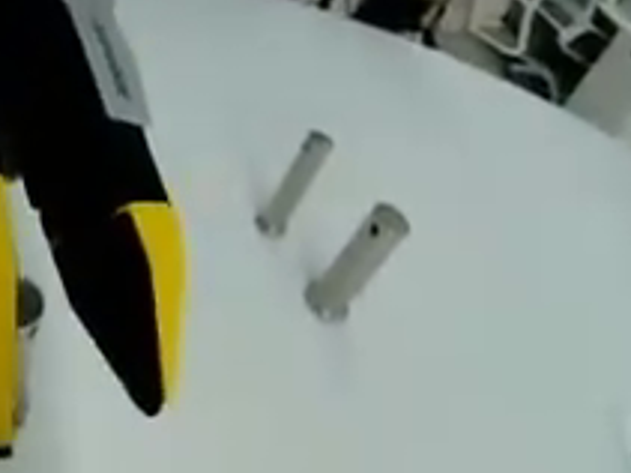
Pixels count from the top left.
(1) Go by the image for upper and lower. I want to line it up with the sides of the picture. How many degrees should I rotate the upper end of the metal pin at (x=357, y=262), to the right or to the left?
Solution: turn it 39 degrees left
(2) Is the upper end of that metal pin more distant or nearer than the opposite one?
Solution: nearer
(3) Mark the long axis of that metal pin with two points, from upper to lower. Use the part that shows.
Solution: (x=397, y=211) and (x=316, y=313)
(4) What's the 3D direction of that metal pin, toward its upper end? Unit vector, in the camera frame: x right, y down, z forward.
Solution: (0.48, -0.66, -0.58)
